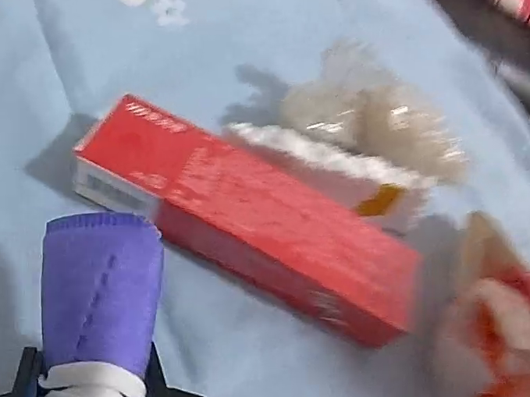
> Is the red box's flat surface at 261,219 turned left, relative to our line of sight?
No.
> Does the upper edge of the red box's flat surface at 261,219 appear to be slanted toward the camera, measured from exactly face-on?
No.
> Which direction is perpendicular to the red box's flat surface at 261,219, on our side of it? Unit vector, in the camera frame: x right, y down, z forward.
[0.38, -0.56, -0.74]
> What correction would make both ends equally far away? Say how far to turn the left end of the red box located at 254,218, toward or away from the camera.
Turn it 6° away from the camera.
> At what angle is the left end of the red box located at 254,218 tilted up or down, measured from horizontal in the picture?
30° up.
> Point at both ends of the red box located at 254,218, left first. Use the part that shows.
85,128 and 416,318
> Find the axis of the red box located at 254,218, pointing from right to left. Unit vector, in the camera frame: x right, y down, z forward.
[-0.87, -0.48, -0.09]
